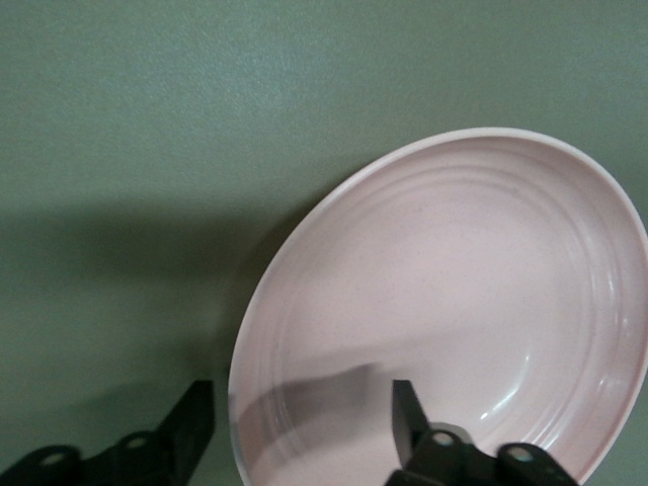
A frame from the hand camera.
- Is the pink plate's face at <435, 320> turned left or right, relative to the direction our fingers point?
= right
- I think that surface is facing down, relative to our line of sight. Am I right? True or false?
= true
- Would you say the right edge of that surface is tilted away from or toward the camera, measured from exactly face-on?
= away
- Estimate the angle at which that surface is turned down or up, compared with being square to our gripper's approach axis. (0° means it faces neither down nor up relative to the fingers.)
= down by 8 degrees
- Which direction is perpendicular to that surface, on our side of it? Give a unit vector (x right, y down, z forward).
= [0.25, 0.21, -0.95]
